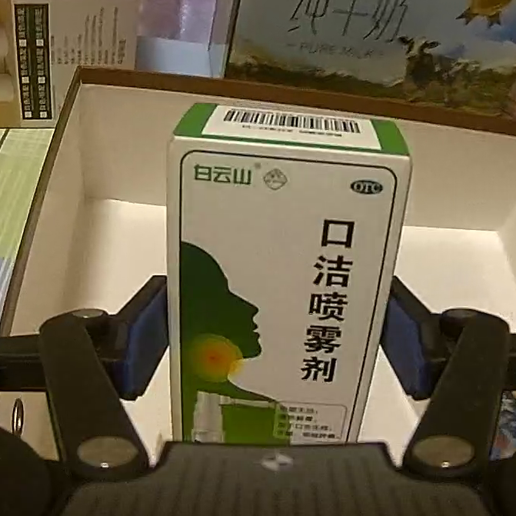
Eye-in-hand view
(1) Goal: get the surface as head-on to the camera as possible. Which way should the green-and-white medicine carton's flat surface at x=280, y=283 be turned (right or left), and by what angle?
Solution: Turn it right by 1 degree
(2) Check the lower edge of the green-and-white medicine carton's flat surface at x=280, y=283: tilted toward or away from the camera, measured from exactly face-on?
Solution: Away
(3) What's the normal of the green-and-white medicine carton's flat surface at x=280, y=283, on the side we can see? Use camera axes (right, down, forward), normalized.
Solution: x=-0.05, y=0.40, z=-0.92
